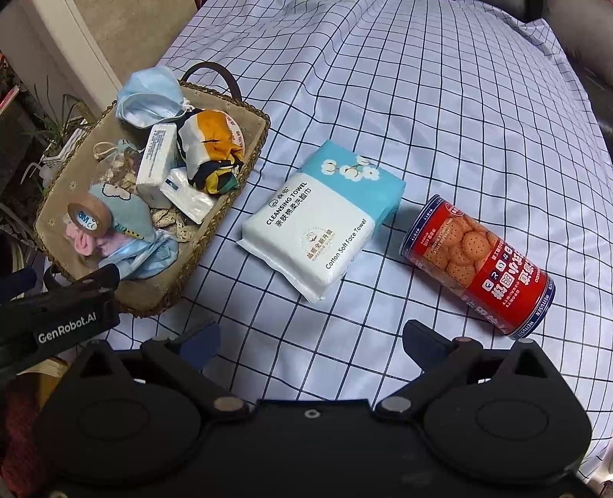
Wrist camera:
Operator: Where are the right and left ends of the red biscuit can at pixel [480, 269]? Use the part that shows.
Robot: [542, 319] and [414, 221]
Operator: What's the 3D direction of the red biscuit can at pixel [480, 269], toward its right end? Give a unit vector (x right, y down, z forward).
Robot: [0.70, 0.56, -0.44]
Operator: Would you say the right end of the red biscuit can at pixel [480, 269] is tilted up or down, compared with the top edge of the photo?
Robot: down
